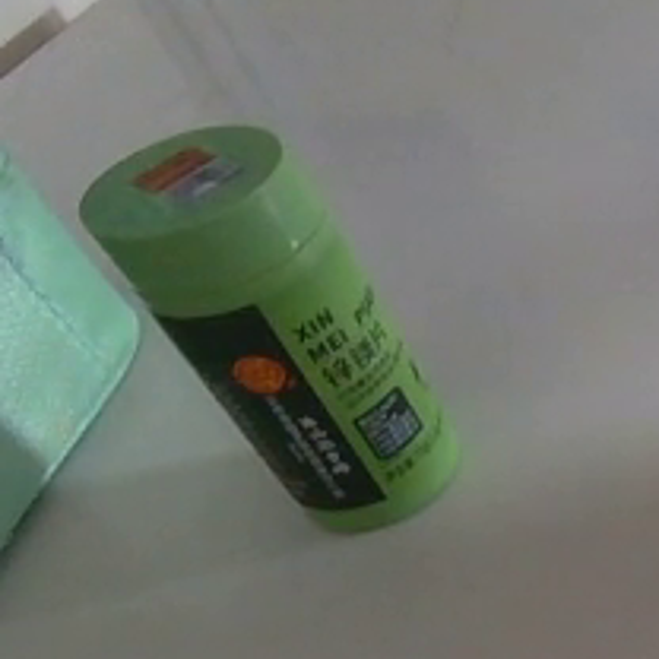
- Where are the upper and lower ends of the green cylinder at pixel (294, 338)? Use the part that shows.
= (170, 139) and (405, 516)
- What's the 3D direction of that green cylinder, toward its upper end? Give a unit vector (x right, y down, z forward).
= x=-0.40, y=-0.78, z=-0.48
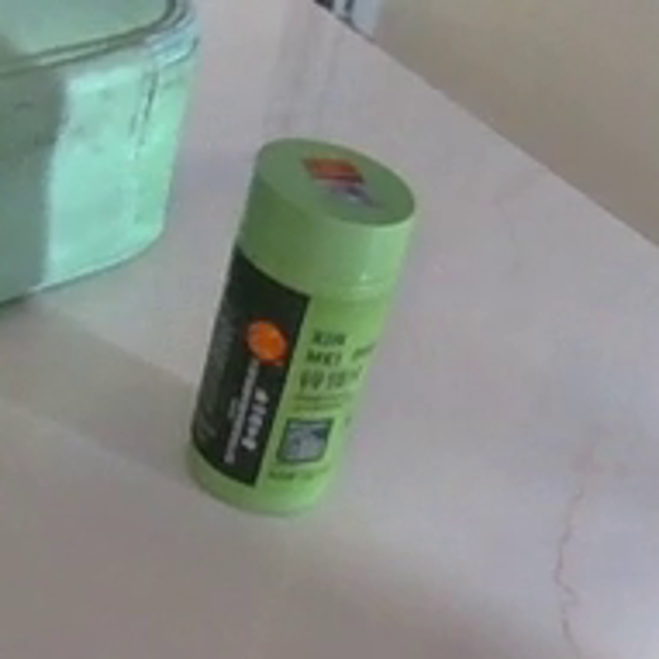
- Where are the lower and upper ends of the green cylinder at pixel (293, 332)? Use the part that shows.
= (244, 506) and (345, 148)
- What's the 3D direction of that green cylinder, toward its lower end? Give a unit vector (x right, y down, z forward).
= x=-0.27, y=0.85, z=0.45
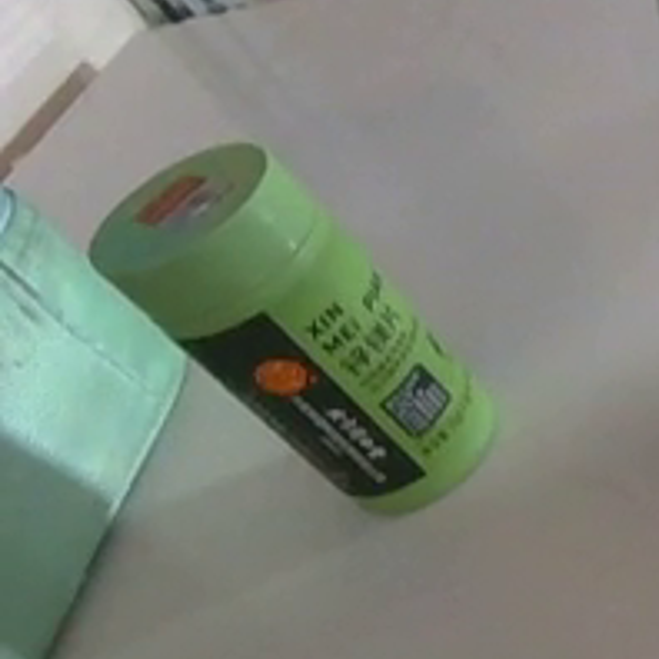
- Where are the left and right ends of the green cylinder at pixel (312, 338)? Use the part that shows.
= (147, 181) and (461, 480)
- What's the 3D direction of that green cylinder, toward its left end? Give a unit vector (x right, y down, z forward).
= x=-0.59, y=-0.66, z=-0.47
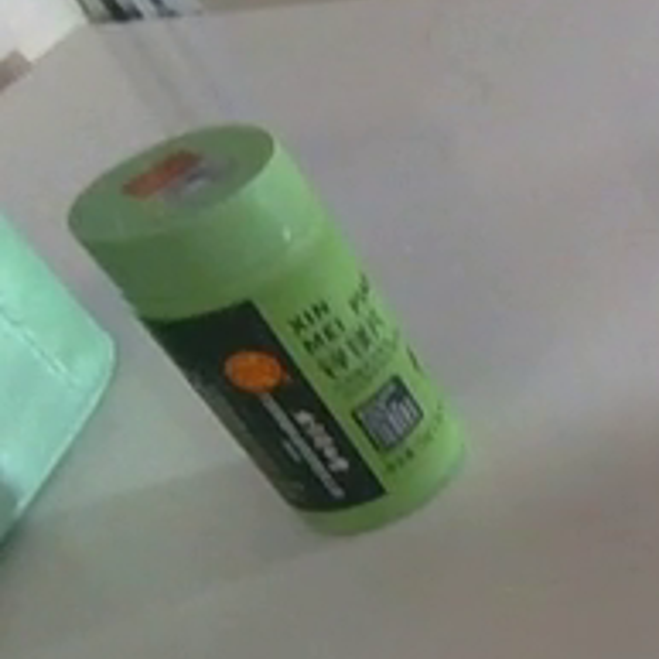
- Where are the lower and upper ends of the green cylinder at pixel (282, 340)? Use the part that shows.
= (407, 514) and (146, 150)
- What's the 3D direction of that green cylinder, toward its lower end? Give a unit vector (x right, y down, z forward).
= x=0.45, y=0.76, z=0.47
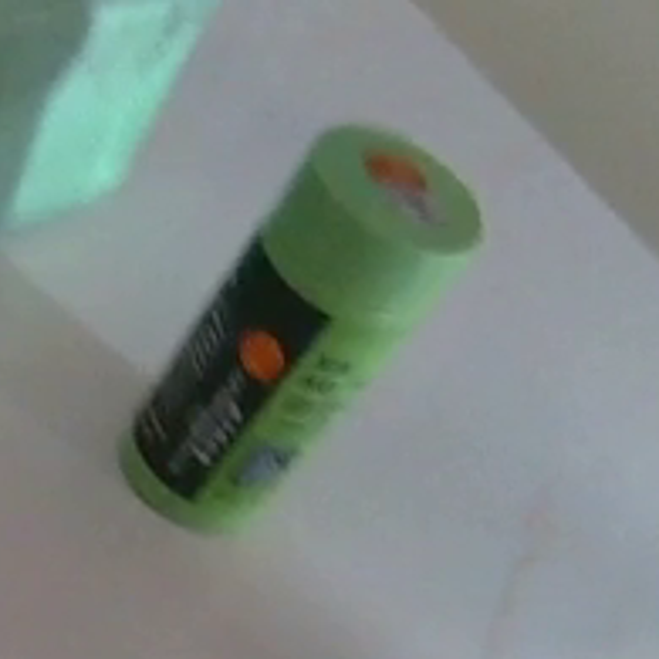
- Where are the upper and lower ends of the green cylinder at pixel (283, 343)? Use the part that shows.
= (431, 156) and (153, 507)
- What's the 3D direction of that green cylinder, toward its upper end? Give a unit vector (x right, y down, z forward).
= x=0.56, y=-0.70, z=-0.45
